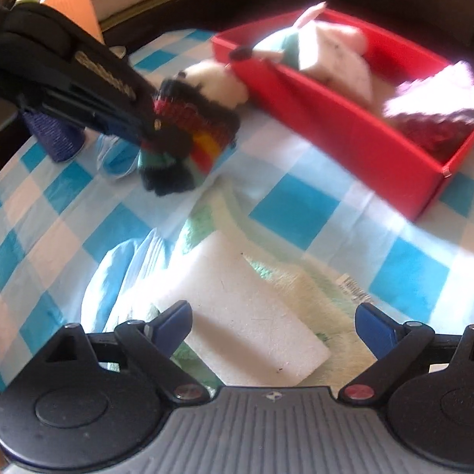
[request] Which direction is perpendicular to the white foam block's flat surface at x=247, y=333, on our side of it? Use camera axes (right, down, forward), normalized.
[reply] (-0.09, -0.21, -0.97)
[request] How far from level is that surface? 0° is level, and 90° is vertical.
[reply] 15°
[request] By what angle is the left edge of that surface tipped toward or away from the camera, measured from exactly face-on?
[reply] 4° away
